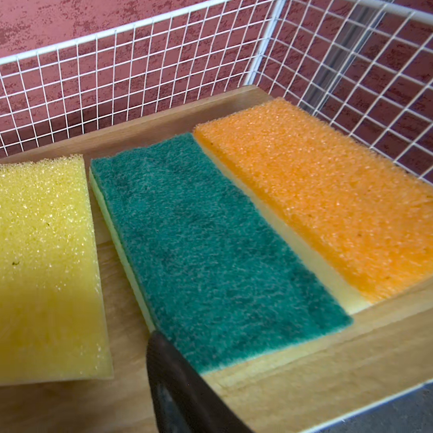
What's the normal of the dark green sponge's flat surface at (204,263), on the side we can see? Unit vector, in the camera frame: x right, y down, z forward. [0.31, -0.57, -0.76]
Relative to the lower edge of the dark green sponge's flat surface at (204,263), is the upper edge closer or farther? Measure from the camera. Farther.
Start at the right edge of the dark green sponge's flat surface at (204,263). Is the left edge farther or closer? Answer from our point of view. Closer.
